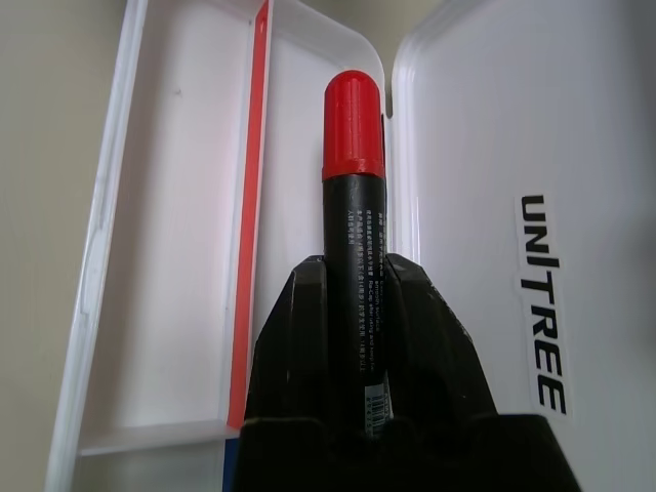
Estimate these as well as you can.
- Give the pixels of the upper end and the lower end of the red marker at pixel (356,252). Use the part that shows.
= (351,71) and (360,436)
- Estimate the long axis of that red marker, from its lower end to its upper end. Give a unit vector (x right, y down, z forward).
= [-0.02, -1.00, 0.09]
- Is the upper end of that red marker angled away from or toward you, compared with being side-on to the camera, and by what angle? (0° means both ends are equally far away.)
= Away from me by 5 degrees.
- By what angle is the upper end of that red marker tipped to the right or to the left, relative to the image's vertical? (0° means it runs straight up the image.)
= To the left by 1 degree.
